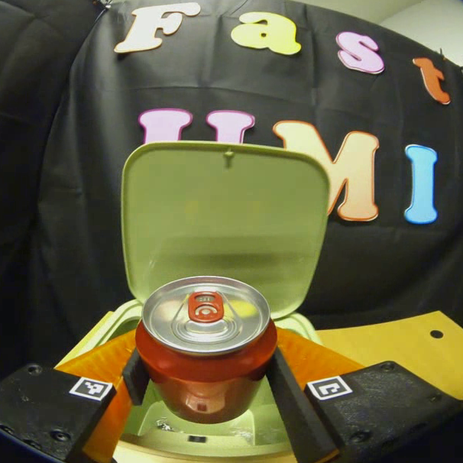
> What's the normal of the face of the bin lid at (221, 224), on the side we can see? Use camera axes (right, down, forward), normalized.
[0.03, 0.34, -0.94]
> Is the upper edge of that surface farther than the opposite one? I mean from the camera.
No.
